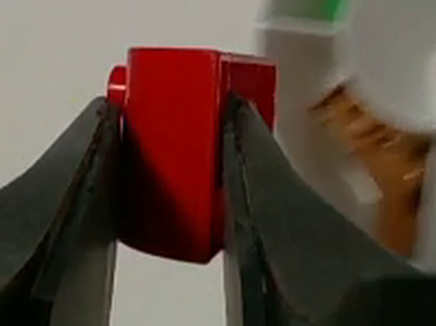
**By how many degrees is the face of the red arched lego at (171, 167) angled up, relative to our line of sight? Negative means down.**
6

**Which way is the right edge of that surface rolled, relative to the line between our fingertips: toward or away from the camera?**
Toward.

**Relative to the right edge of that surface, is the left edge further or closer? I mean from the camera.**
Further.

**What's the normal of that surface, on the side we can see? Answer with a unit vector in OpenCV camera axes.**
[-0.34, -0.10, -0.93]

